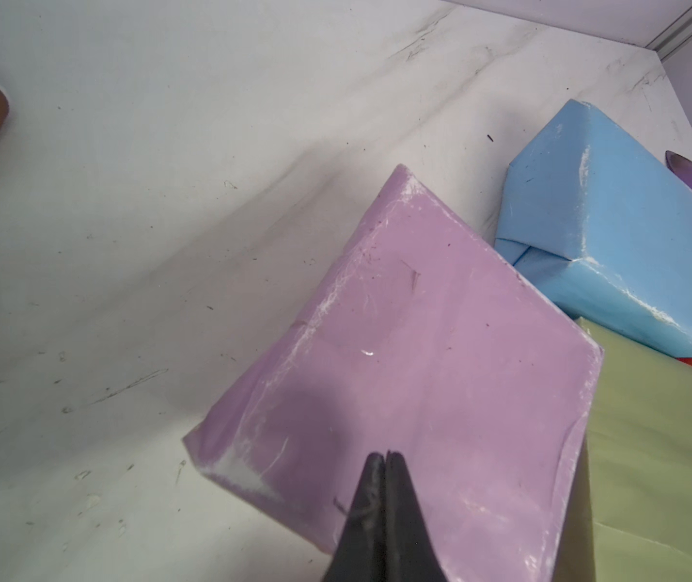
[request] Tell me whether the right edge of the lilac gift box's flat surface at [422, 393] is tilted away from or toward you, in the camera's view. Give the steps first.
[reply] Normal (right, down, forward): [0.28, -0.26, -0.92]
Result: Away from me
